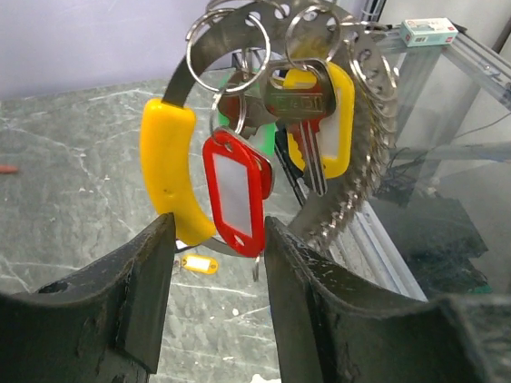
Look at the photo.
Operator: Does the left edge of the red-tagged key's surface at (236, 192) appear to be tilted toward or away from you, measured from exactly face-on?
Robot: Away
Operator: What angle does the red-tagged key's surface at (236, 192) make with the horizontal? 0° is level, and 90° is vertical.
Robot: 75°
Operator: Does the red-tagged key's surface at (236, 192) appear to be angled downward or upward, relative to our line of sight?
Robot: Down
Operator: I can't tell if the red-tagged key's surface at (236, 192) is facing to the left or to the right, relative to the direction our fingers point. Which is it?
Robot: Left
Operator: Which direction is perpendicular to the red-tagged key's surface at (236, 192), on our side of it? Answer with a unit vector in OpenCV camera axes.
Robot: (-0.41, 0.49, -0.77)
